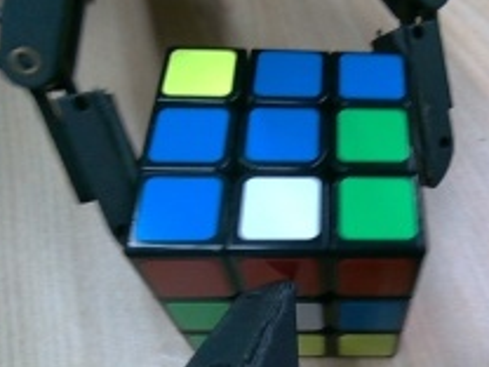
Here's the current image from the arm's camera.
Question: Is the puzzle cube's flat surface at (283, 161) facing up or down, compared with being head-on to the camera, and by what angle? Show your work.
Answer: Normal (right, down, forward): x=-0.16, y=-0.59, z=-0.79
Result: up by 39°

